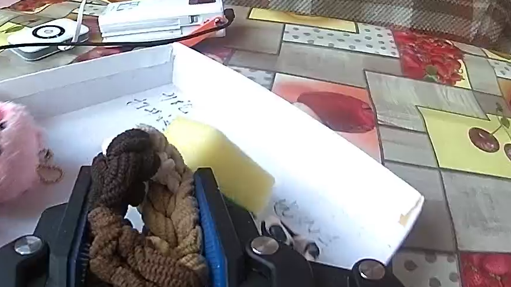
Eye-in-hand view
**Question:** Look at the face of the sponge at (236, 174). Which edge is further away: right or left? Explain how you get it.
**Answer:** Normal (right, down, forward): x=0.72, y=0.01, z=-0.70
Result: Right

